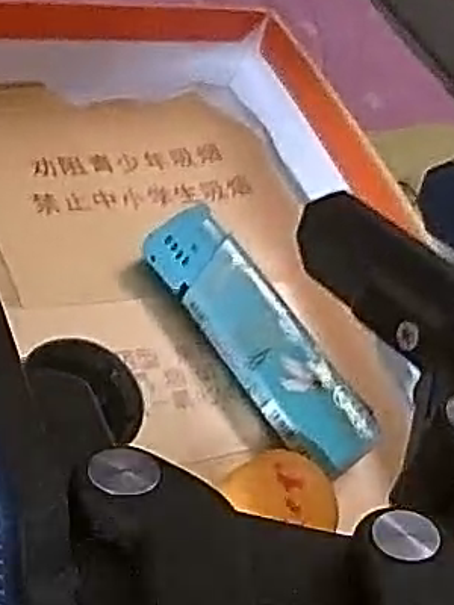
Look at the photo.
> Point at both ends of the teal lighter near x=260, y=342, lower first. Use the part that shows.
x=353, y=466 and x=163, y=219
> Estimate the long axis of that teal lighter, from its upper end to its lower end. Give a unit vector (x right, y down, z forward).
(0.61, 0.76, -0.22)
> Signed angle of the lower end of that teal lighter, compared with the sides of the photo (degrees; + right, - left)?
38
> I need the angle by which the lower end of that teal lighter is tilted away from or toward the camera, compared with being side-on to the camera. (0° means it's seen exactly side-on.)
9 degrees toward
